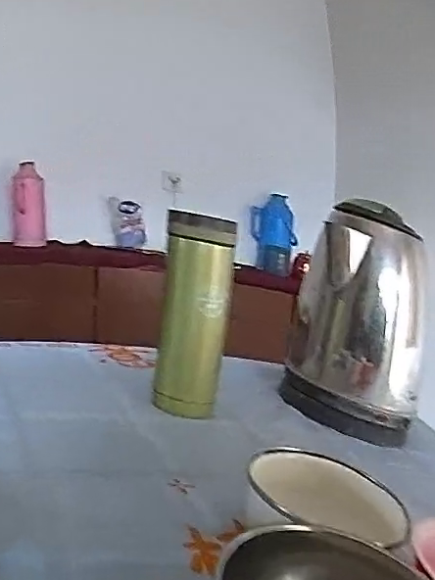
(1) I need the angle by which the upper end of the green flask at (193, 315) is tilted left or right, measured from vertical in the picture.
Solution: 6° right
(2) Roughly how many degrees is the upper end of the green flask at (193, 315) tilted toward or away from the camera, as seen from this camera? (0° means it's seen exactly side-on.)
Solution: 8° toward
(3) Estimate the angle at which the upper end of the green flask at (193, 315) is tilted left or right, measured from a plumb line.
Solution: 1° right
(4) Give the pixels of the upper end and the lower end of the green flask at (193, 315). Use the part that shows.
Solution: (201, 214) and (179, 417)
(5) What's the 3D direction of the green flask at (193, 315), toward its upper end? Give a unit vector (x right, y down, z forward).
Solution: [0.17, -0.98, -0.09]
